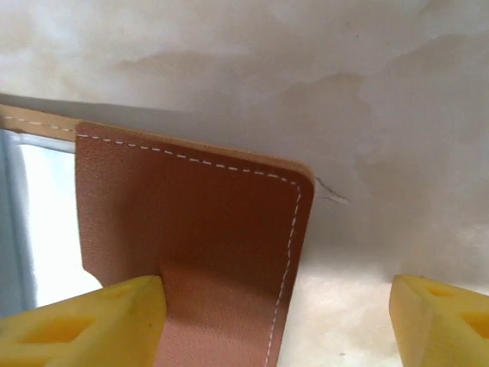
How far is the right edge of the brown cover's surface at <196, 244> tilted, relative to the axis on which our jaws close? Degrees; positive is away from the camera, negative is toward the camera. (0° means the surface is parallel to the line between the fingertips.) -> -6
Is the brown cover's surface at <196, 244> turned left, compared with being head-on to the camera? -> Yes
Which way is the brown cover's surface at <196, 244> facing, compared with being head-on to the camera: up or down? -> Down
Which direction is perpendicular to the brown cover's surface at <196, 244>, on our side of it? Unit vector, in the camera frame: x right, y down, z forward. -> (-0.18, 0.40, -0.90)
